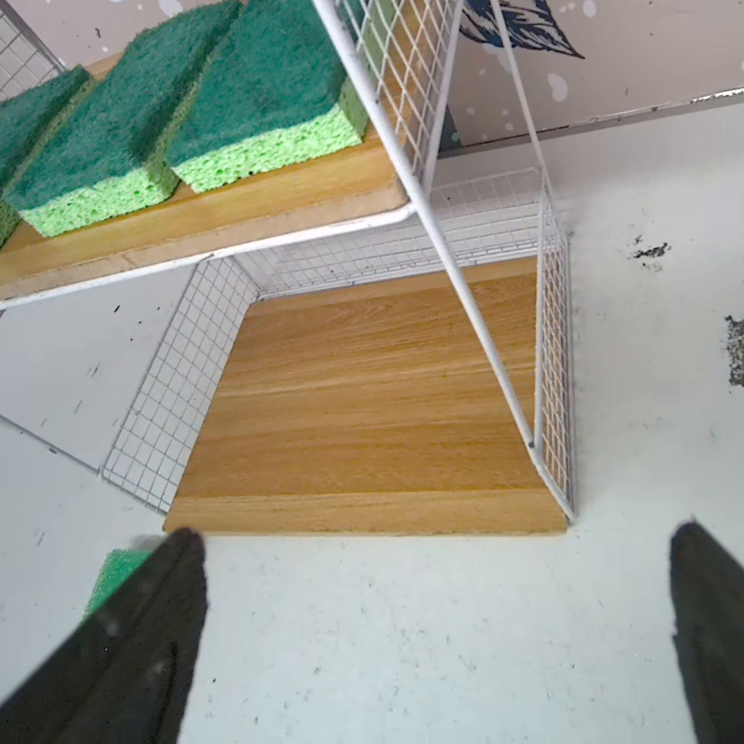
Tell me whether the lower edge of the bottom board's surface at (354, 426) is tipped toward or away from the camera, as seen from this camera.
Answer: toward
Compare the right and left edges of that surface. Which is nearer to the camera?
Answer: right
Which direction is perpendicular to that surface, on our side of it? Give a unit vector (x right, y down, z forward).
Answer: [-0.43, -0.51, -0.74]
